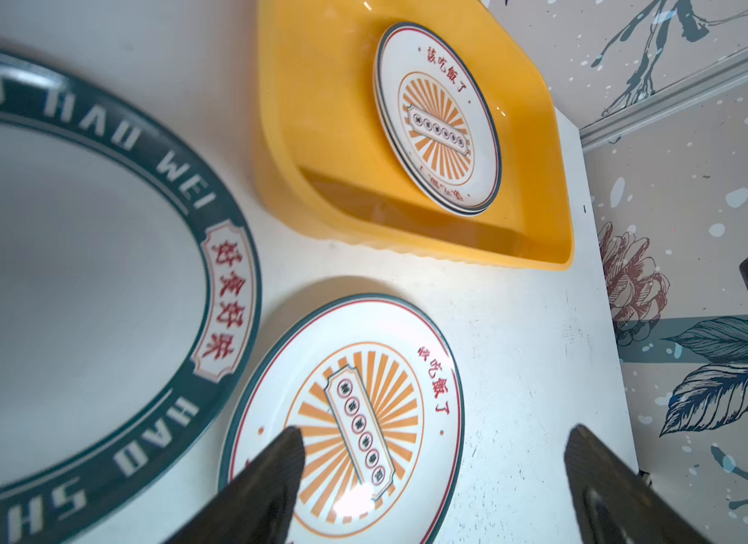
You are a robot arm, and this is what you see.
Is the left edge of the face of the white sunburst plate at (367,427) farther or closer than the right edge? closer
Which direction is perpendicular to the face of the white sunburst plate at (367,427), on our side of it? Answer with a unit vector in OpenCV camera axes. [0.55, -0.16, -0.82]
